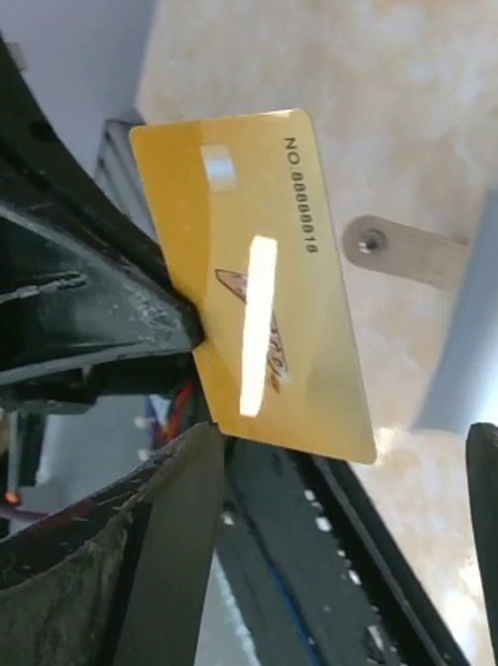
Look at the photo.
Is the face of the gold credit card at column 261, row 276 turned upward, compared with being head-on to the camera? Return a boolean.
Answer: False
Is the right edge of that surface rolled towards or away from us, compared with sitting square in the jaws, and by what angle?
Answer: 30° towards us
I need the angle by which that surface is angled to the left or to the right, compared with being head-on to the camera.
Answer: 40° to the left
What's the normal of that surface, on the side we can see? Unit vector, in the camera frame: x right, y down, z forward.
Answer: [-0.61, 0.41, -0.67]
